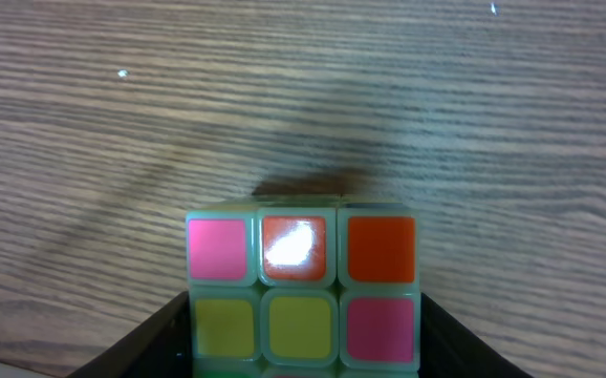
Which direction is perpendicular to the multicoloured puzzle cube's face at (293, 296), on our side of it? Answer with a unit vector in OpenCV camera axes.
(-0.11, 0.01, -0.99)
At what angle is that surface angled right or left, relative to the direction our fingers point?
left by 8 deg
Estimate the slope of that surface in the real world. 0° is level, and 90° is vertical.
2 deg
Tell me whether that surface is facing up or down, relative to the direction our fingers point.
up
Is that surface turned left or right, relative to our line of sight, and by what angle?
left by 9 deg
